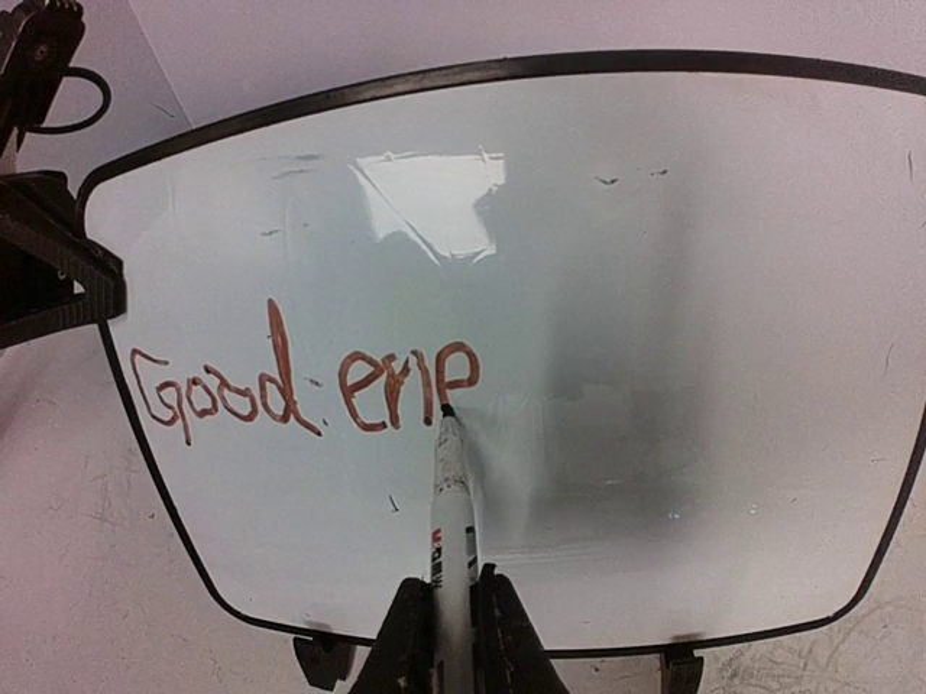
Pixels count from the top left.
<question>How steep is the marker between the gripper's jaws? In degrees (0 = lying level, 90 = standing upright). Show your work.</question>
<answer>Ends: upper (449, 405); lower (456, 693)
Axis, lower to upper (right, down, forward): [-0.03, -0.37, 0.93]
Up: [-0.19, -0.61, -0.77]
Result: 29°.</answer>
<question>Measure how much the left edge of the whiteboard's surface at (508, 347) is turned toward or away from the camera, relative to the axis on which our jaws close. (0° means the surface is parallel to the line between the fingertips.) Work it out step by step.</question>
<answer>Normal (right, down, forward): [-0.15, 0.35, -0.92]
Line between the fingertips: [1.00, -0.01, 0.02]
Result: Away by 10°.</answer>
